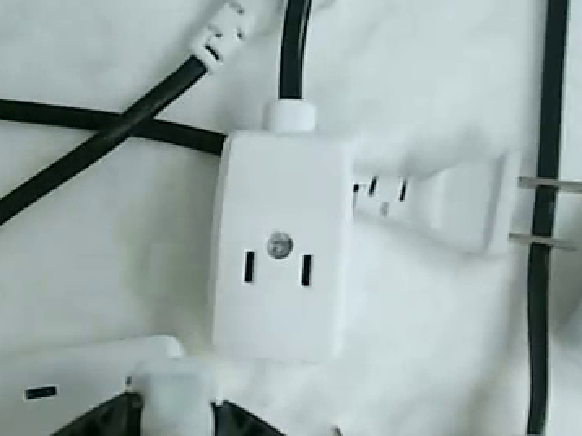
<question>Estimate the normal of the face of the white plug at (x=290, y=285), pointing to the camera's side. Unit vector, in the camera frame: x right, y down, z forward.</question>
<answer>(0.02, -0.15, -0.99)</answer>
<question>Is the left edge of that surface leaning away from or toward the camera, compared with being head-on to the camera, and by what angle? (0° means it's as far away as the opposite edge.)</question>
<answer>Toward the camera by 1 degree.</answer>
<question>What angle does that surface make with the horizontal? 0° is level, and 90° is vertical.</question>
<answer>6 degrees.</answer>
